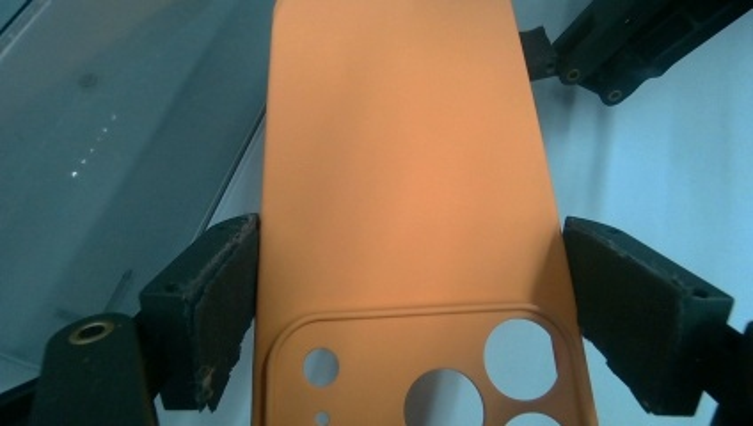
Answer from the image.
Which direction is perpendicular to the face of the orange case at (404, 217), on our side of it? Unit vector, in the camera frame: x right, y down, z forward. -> [0.00, -0.32, -0.95]
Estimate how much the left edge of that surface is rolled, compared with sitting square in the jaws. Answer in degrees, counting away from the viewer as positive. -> 0
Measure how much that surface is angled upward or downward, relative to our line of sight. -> up by 18°
